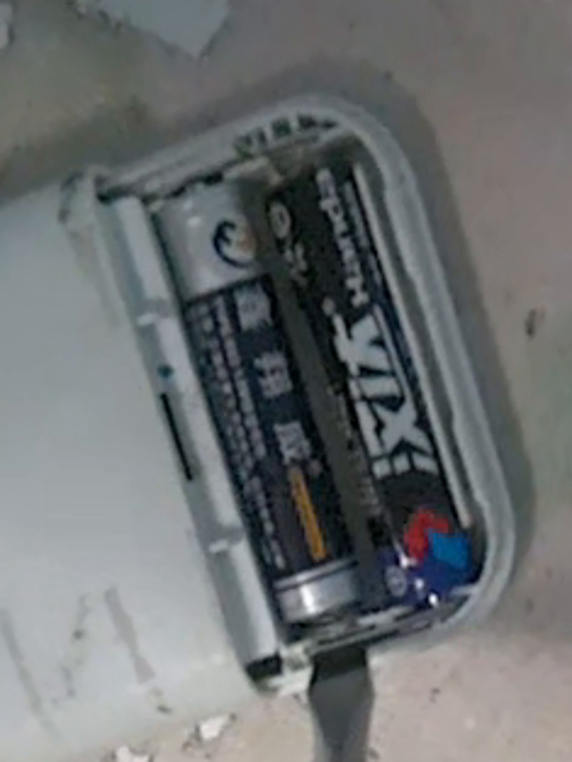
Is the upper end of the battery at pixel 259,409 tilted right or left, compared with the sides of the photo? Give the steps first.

Ends: upper 190,190; lower 327,620
Result: Left.

